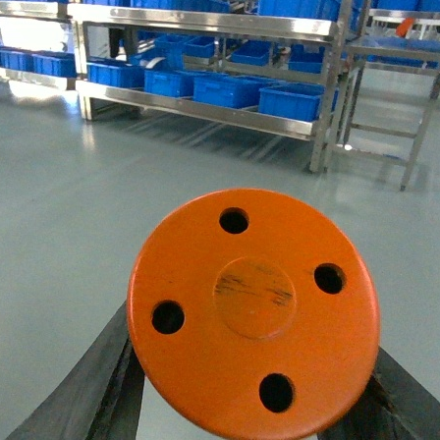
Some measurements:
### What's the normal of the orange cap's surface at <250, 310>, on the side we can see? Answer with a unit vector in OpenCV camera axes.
x=0.05, y=-0.22, z=-0.97

